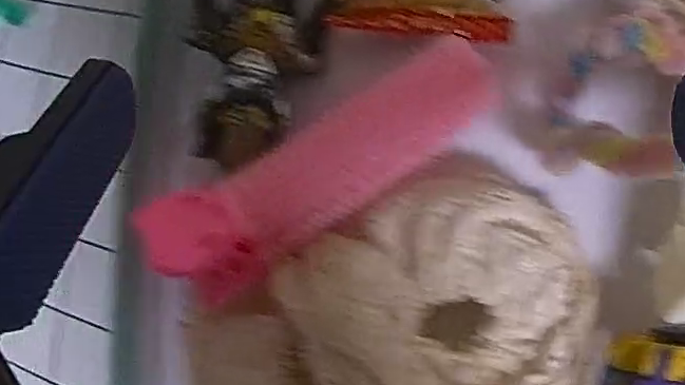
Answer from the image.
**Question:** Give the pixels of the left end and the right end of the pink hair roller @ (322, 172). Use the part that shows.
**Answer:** (156, 279) and (483, 52)

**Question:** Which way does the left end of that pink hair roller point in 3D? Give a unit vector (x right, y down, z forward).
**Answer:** (-0.80, 0.60, -0.03)

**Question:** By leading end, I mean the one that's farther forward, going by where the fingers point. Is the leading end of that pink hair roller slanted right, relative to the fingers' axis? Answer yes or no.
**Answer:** yes

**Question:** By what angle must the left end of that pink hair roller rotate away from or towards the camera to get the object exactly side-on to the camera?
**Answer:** turn it away from the camera by 2°

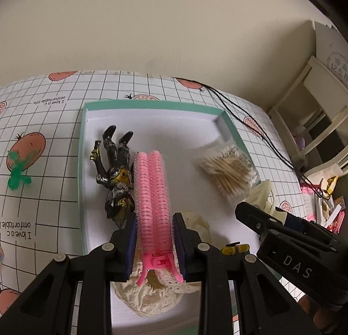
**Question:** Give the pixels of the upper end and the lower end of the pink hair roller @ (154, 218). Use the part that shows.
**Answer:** (147, 151) and (161, 285)

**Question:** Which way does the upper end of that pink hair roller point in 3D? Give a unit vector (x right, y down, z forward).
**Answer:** (-0.15, -0.89, 0.42)

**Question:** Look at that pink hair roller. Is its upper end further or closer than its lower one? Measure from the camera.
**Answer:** further

